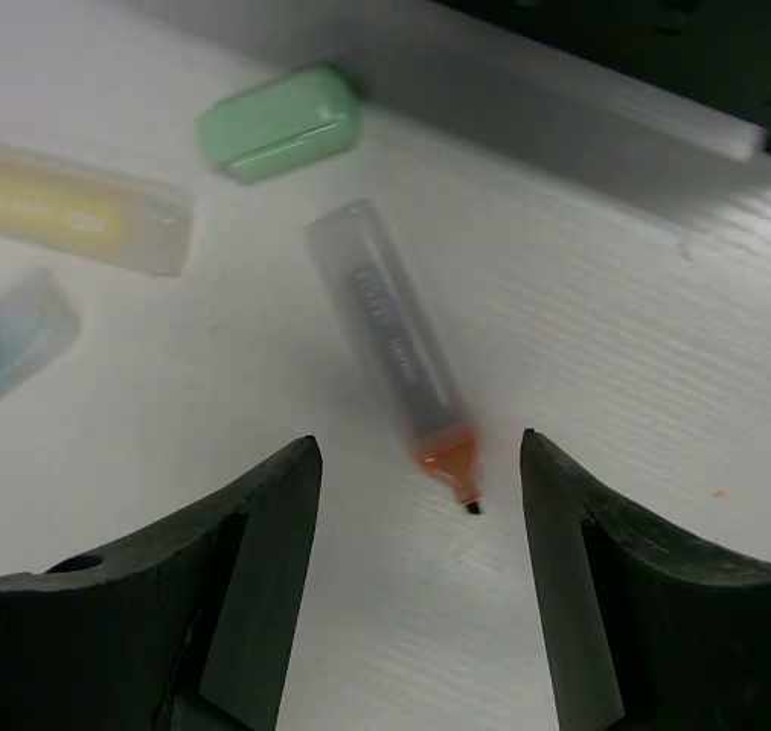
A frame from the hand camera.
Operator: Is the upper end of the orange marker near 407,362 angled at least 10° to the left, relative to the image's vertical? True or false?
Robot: true
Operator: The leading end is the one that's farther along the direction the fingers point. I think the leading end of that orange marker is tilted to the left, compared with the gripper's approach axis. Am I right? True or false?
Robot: true
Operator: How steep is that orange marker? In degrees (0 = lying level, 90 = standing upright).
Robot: 6°
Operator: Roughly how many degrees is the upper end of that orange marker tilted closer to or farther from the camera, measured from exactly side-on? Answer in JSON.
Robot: {"direction": "farther", "degrees": 2}
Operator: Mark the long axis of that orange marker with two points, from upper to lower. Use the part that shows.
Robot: 334,210 and 478,512
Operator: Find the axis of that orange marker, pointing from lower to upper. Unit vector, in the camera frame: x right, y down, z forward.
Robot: (-0.43, -0.90, 0.04)
